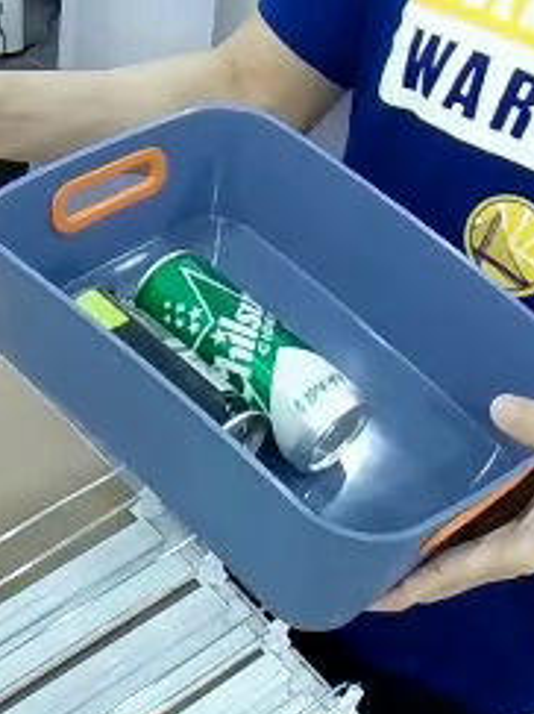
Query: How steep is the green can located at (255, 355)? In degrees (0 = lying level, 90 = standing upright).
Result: 5 degrees
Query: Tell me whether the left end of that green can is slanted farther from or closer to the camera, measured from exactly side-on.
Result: farther from the camera
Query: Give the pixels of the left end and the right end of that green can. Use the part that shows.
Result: (155, 265) and (352, 448)
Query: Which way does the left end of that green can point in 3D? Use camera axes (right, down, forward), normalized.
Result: [-0.68, -0.64, 0.36]
